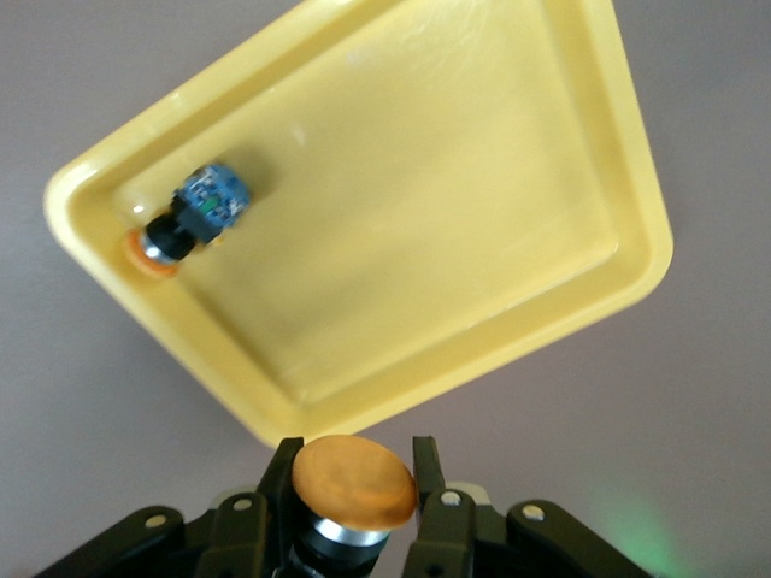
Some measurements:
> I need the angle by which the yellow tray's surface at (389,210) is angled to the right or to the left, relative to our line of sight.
To the right by 4 degrees
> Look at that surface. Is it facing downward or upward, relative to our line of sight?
Downward
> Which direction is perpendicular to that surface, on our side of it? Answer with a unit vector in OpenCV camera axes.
x=0.06, y=0.49, z=-0.87
